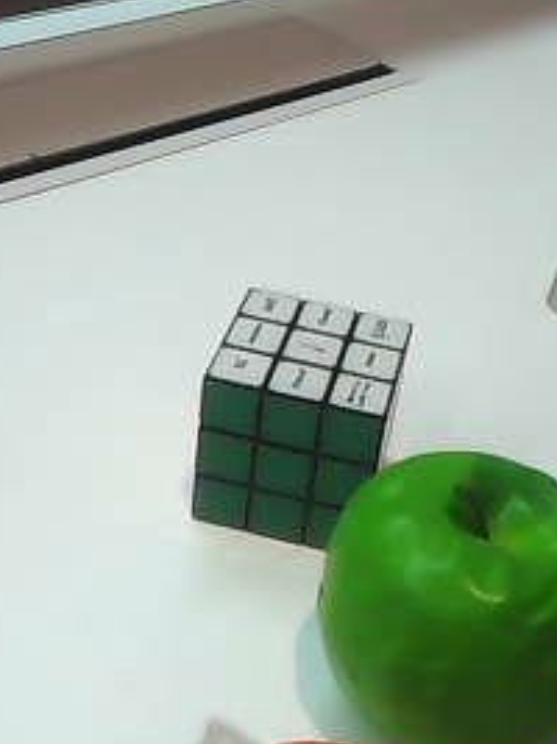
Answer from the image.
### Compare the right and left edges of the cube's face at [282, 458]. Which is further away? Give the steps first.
Normal (right, down, forward): x=-0.22, y=0.53, z=-0.82
Result: left

